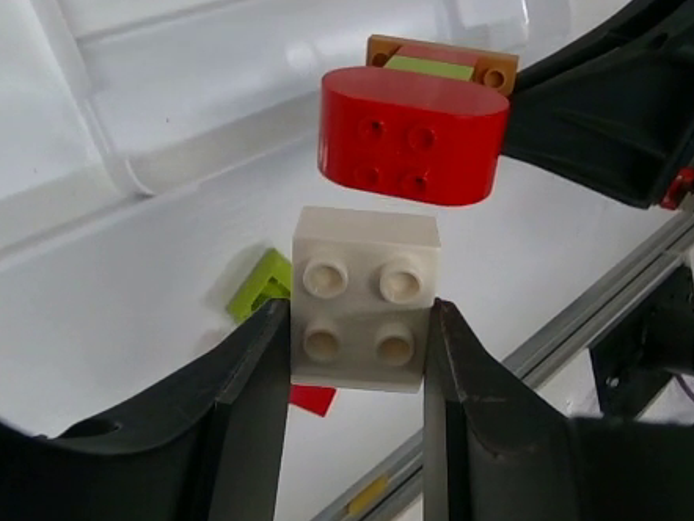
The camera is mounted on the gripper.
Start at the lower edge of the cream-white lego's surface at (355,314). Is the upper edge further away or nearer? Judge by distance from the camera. Nearer.
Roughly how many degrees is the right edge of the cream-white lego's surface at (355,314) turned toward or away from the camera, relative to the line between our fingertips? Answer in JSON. {"direction": "toward", "degrees": 1}
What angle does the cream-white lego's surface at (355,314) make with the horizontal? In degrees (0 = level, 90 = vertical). 41 deg.
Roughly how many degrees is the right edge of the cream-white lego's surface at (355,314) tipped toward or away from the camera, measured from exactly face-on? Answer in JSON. {"direction": "toward", "degrees": 3}
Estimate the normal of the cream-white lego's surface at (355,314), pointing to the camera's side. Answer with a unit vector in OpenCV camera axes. [-0.07, 0.36, -0.93]
